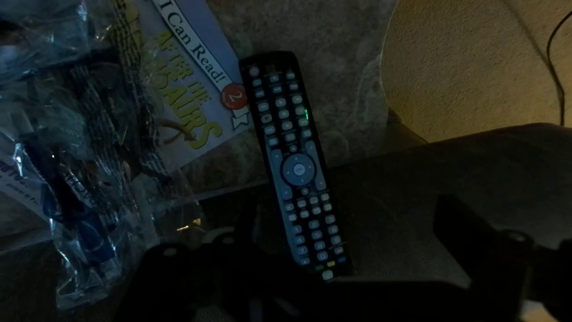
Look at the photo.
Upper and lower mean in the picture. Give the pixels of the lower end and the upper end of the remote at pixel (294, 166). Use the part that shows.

(325, 281) and (265, 52)

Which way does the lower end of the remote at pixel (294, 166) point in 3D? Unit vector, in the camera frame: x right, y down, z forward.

x=0.25, y=0.97, z=-0.07

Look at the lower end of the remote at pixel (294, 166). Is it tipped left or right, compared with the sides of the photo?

right

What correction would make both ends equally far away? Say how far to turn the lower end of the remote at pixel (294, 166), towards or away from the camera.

turn it 3° away from the camera

